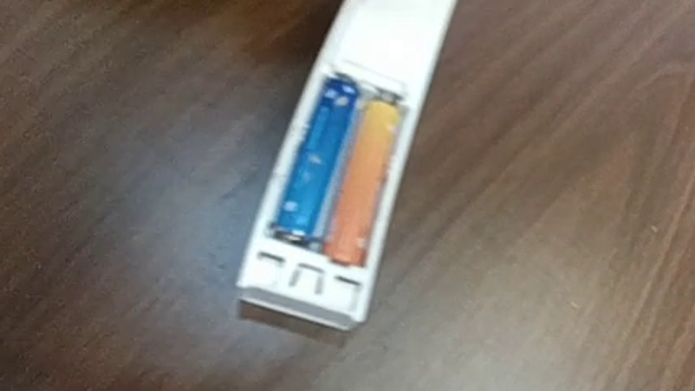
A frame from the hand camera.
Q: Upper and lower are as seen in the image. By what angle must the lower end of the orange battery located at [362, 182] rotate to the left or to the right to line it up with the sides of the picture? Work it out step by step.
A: Ends: lower [343, 264]; upper [384, 102]
Result: Turn it 14 deg right
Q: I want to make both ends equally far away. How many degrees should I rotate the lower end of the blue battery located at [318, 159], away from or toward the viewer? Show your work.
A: Ends: lower [291, 240]; upper [348, 79]
Axis, upper to lower (right, down, forward): [-0.28, 0.89, -0.35]
Result: Turn it 24 deg away from the viewer
